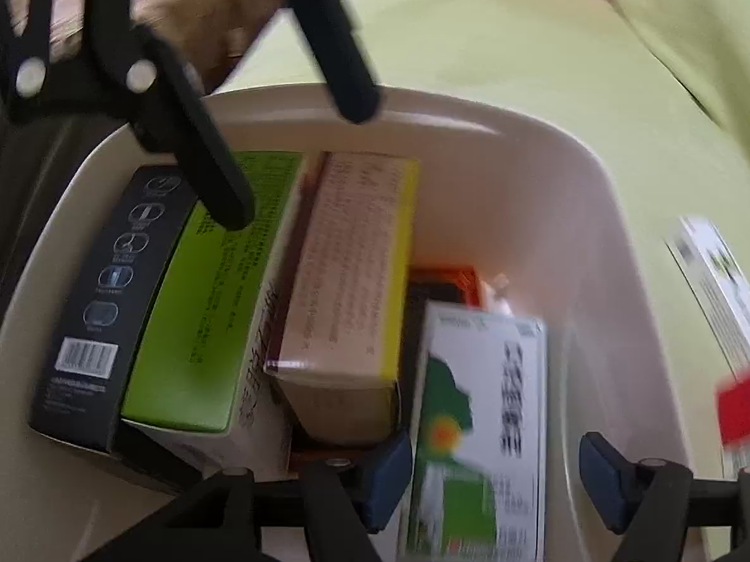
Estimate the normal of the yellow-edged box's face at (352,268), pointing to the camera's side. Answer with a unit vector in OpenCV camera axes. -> [0.02, -0.55, -0.84]
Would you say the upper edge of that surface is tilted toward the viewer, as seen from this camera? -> No.
